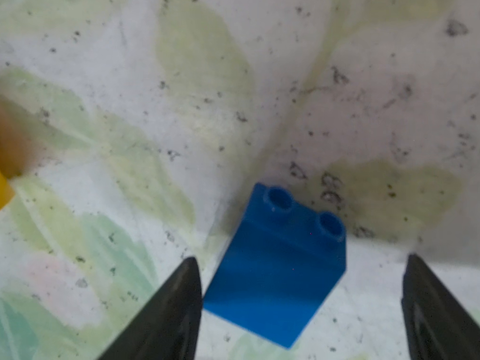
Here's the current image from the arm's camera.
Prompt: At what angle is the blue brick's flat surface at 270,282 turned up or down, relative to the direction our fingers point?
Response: 7 degrees up

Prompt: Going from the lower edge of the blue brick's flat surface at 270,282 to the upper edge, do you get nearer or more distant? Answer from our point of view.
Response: nearer

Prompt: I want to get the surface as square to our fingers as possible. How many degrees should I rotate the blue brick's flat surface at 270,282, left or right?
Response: turn it 7 degrees right

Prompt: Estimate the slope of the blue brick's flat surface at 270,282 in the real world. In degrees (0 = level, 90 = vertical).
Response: 2 degrees

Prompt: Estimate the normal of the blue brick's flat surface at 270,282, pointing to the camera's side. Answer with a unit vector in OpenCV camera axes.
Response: (-0.27, 0.56, -0.78)

